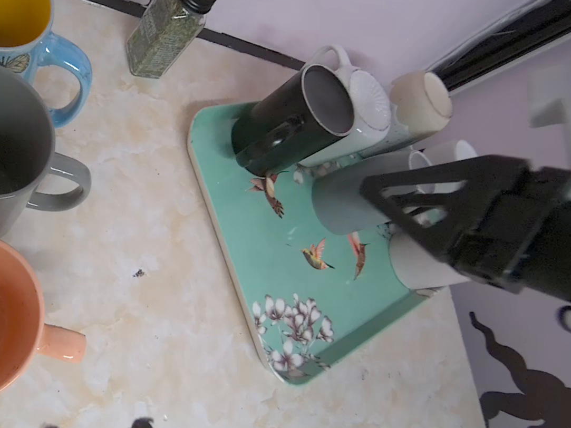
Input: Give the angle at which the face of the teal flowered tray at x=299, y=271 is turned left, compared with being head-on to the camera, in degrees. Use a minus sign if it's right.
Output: -52
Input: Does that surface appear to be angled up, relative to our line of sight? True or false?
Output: True
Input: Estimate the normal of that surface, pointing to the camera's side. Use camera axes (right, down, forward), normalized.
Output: x=0.75, y=-0.28, z=-0.59
